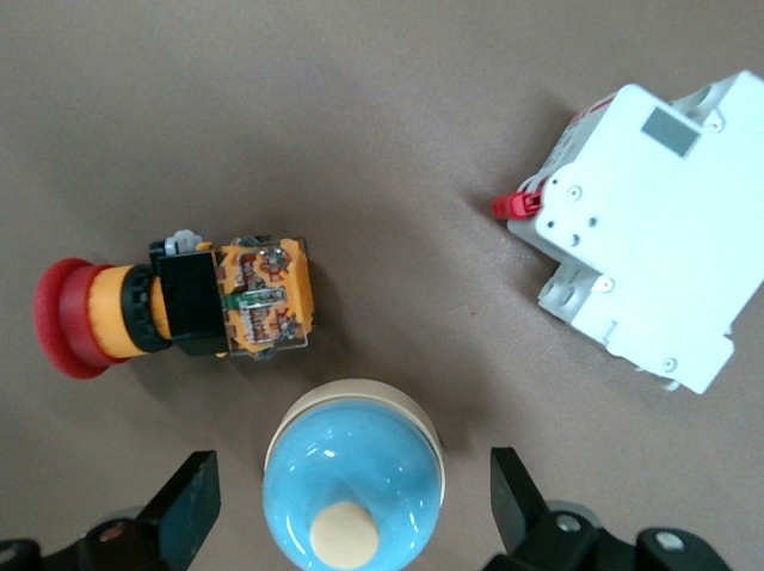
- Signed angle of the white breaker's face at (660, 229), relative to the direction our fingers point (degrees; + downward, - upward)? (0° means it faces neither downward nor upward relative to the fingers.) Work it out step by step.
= Normal (right, down, forward): [-0.05, 0.14, -0.99]
Fingers: [0.00, -0.11, 0.99]
Result: 1
